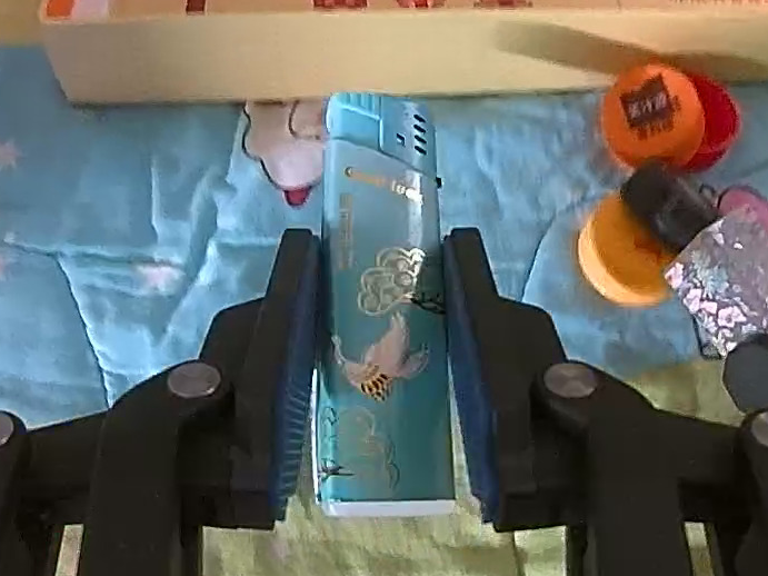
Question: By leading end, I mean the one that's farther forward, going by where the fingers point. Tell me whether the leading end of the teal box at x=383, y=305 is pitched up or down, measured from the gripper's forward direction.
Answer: up

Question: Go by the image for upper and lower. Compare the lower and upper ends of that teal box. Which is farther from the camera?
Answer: upper

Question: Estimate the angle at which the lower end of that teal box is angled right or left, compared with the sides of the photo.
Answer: 0 degrees

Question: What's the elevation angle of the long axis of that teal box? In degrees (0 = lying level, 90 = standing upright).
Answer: 9 degrees

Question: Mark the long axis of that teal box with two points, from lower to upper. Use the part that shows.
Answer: x=384, y=515 and x=381, y=93

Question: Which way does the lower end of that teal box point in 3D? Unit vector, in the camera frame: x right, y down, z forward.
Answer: (0.01, 0.96, -0.28)

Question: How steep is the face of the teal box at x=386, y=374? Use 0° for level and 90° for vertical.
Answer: 12 degrees

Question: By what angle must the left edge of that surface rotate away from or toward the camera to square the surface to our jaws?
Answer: turn it away from the camera by 6 degrees

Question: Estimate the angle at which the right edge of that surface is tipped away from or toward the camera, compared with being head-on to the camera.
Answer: away by 7 degrees

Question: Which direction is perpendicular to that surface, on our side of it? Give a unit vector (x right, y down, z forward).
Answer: (0.12, -0.23, -0.97)

